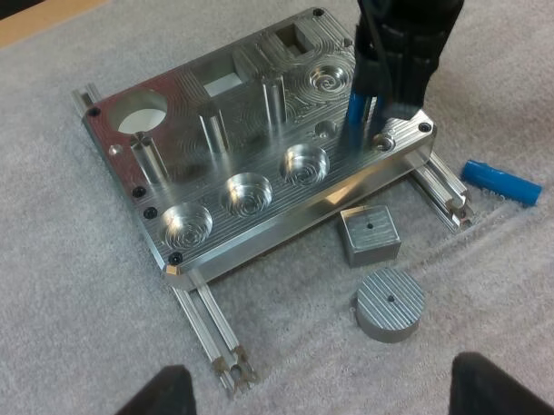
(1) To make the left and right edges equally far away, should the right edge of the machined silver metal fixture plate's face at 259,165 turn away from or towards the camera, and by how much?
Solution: Turn it away from the camera by 6 deg.
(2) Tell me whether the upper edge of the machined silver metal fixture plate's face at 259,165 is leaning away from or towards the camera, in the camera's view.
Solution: Away.
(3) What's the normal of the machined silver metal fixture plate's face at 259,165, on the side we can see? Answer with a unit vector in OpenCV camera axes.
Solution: (-0.06, -0.51, -0.86)
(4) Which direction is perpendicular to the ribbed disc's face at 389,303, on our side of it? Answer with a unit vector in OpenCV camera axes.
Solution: (-0.12, -0.51, -0.85)
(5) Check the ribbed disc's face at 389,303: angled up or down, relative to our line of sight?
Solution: Up.
